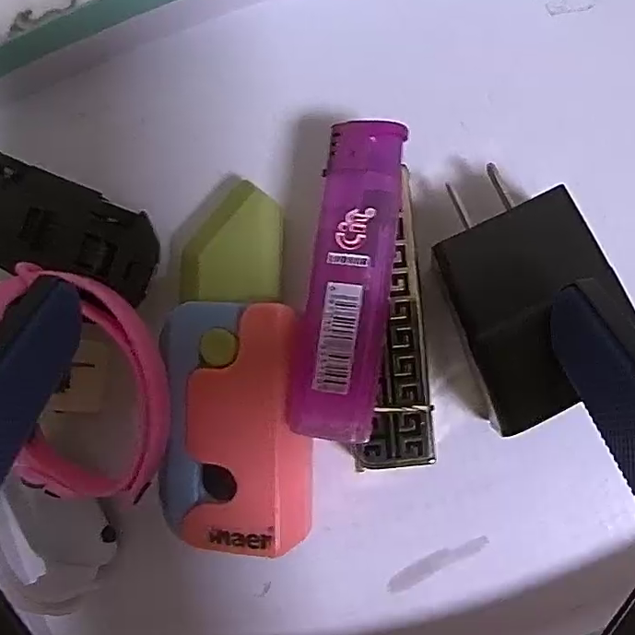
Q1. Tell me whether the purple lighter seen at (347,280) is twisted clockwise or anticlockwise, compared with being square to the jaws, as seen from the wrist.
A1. clockwise

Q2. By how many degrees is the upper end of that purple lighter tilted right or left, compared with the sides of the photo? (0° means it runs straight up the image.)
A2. 7 degrees right

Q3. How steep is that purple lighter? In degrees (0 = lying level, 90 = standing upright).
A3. 0 degrees

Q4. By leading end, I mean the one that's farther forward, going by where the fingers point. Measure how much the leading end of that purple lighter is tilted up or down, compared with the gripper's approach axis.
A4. 54 degrees up

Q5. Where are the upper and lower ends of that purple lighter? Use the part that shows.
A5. (365,118) and (327,440)

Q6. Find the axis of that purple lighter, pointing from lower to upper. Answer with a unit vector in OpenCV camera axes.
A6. [0.13, -0.99, 0.01]

